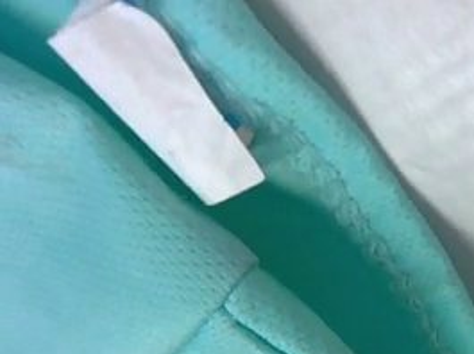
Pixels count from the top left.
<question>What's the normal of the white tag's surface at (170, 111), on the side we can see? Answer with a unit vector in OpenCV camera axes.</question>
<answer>[-0.35, 0.43, -0.83]</answer>
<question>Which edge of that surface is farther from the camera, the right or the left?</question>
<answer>left</answer>
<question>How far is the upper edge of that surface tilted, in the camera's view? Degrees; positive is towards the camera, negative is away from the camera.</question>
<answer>24</answer>
